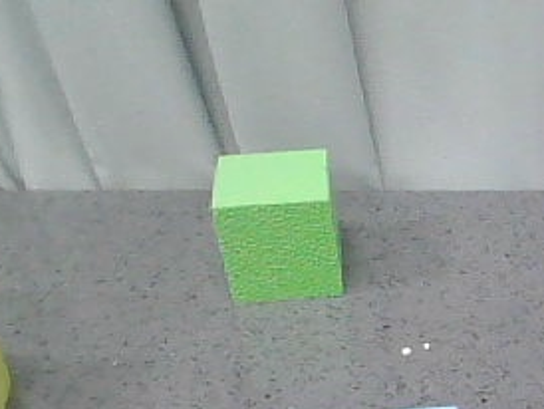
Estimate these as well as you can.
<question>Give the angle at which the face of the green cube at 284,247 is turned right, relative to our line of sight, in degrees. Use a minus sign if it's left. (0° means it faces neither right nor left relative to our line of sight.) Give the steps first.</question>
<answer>Normal (right, down, forward): x=-0.04, y=0.48, z=-0.88
Result: -2</answer>
